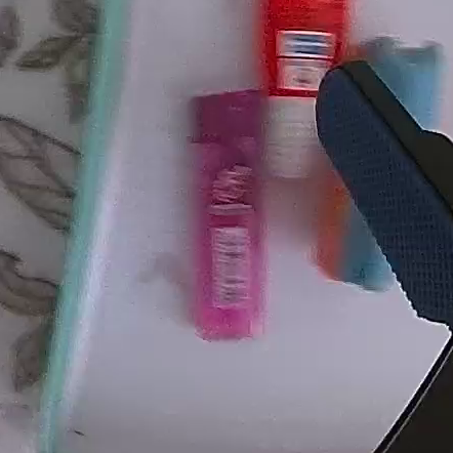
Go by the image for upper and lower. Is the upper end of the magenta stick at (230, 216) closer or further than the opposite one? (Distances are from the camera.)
closer

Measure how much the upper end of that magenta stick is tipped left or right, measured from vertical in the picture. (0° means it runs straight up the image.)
right by 1 deg

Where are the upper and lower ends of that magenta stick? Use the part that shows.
(229, 90) and (226, 341)

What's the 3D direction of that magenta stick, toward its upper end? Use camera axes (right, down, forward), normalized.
[-0.02, -0.98, -0.19]

